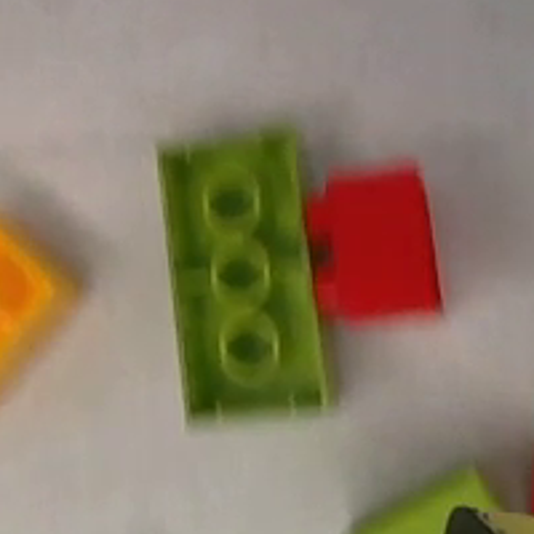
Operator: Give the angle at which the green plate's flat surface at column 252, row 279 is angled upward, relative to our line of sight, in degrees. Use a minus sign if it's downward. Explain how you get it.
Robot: Normal (right, down, forward): x=-0.25, y=-0.06, z=-0.97
Result: 3
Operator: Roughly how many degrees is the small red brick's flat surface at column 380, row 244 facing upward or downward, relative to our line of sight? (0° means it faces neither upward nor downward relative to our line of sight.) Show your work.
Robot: Normal (right, down, forward): x=-0.29, y=-0.07, z=-0.96
Result: 5 degrees up
